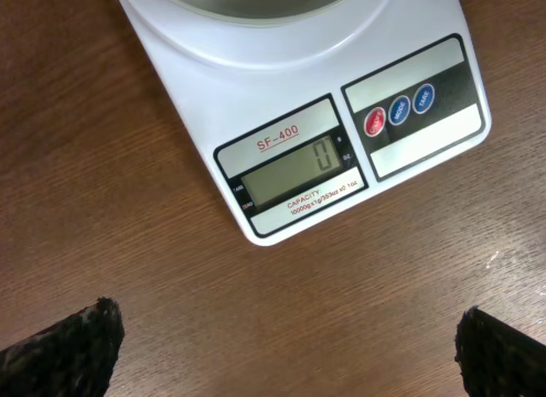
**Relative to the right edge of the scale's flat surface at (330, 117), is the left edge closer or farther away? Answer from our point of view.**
Closer.

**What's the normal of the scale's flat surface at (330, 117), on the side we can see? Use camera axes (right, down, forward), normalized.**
[0.07, 0.27, -0.96]

